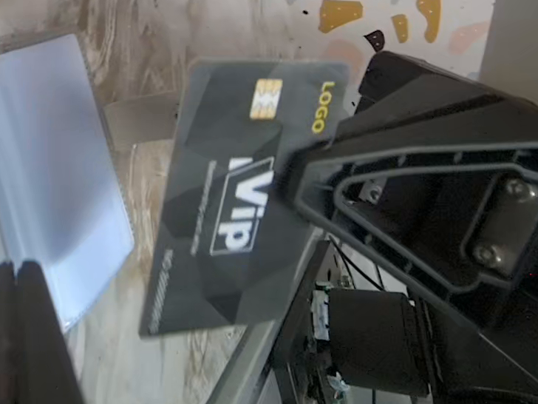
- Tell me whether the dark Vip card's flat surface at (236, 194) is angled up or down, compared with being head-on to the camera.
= down
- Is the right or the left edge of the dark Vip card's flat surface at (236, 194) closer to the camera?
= the left edge
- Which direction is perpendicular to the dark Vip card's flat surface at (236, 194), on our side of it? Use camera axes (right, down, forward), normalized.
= x=0.56, y=0.53, z=-0.64
